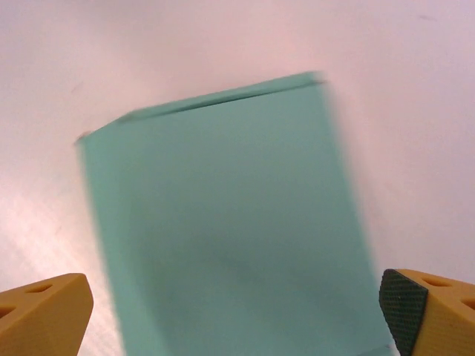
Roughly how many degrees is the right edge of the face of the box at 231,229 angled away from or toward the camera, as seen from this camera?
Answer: away by 5°
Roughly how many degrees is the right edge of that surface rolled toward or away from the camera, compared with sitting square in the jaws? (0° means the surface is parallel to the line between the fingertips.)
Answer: away by 7°
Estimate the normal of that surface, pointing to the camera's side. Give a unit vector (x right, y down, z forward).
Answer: x=0.11, y=-0.09, z=-0.99
